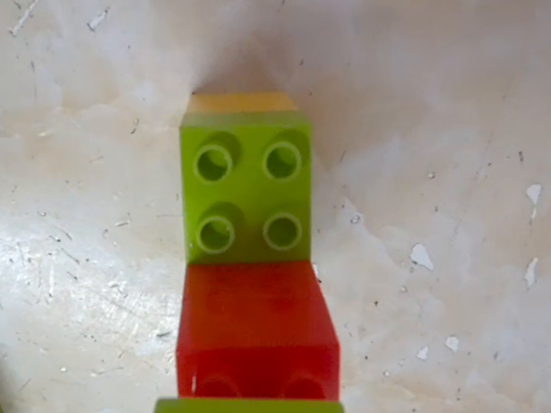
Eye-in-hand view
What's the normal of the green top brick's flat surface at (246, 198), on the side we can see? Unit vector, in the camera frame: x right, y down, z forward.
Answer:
x=0.05, y=0.25, z=-0.97
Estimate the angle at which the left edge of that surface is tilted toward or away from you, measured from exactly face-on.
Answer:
0 degrees
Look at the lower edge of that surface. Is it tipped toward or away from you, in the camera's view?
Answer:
away
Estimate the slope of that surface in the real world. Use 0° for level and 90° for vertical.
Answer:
3 degrees
